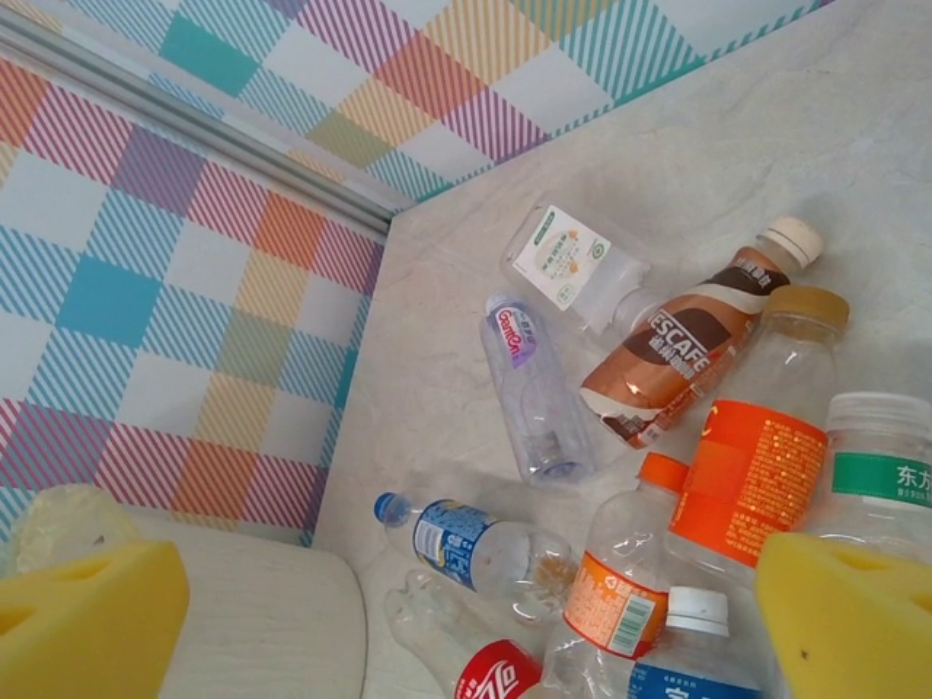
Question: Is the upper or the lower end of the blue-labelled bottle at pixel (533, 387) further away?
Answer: The upper end

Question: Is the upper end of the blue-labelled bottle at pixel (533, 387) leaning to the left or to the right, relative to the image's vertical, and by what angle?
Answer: To the left by 20°

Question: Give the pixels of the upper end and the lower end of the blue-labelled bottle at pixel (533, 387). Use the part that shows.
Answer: (499, 293) and (567, 485)

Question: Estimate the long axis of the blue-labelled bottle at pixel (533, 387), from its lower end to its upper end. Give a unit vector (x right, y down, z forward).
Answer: x=-0.22, y=-0.76, z=0.61

